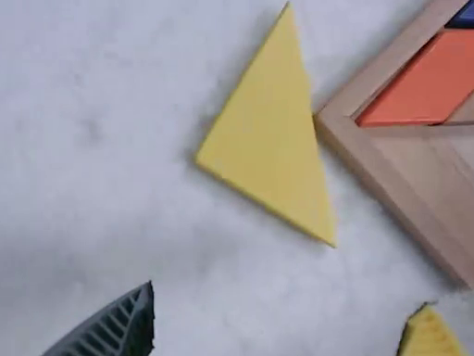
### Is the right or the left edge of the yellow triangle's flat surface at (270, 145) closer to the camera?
Left.

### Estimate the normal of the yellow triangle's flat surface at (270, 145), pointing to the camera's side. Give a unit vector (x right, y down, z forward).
[0.20, -0.04, -0.98]

